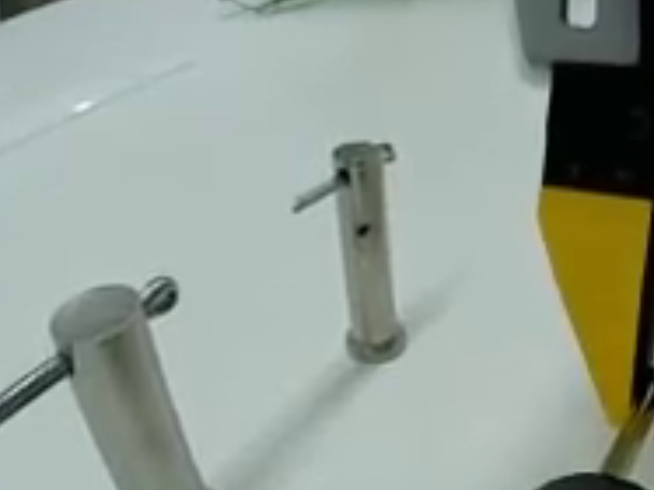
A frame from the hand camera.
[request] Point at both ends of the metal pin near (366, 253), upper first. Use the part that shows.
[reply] (355, 143) and (380, 362)
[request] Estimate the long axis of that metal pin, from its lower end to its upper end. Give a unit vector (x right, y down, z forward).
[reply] [-0.13, -0.86, -0.50]
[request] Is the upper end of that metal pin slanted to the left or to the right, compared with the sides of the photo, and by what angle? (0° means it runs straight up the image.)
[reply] 6 deg to the left
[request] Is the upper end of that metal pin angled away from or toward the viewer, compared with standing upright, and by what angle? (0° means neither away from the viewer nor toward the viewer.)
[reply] 1 deg toward the viewer
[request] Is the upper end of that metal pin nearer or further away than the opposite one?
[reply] Nearer
